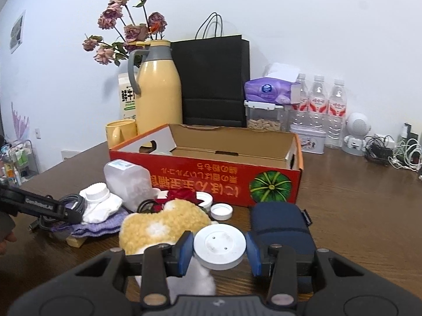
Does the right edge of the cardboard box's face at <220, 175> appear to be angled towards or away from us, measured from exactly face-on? Towards
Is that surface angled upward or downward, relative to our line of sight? Down
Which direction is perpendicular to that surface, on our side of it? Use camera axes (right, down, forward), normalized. x=-0.32, y=0.37, z=-0.87
